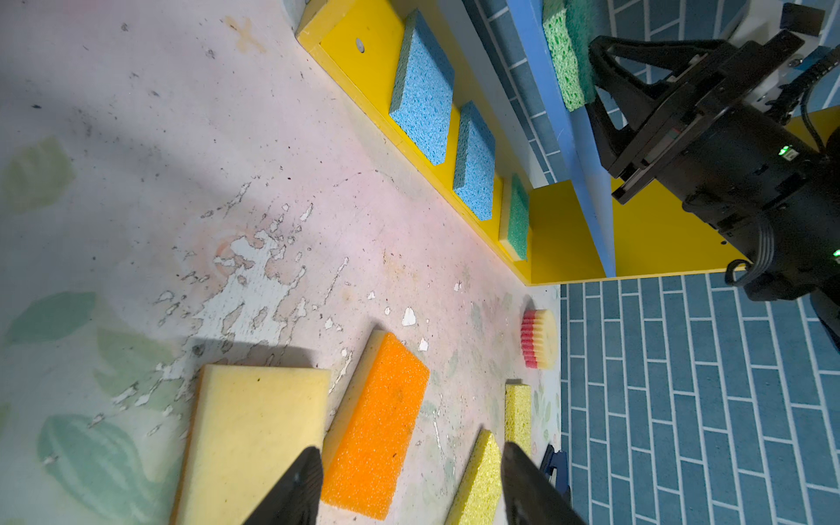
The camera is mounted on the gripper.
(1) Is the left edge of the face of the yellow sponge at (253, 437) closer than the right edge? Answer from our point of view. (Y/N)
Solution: Y
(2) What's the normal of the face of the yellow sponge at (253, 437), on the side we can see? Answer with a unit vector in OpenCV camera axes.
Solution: x=0.80, y=-0.13, z=-0.58
